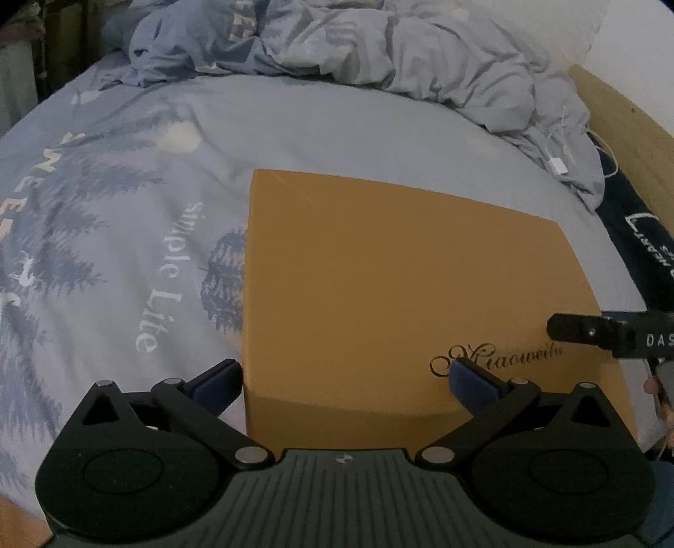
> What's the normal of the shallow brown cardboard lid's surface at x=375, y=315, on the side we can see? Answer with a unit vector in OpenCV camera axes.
x=0.24, y=-0.51, z=-0.83
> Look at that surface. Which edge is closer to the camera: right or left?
The left edge
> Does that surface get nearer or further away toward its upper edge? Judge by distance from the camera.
Further away
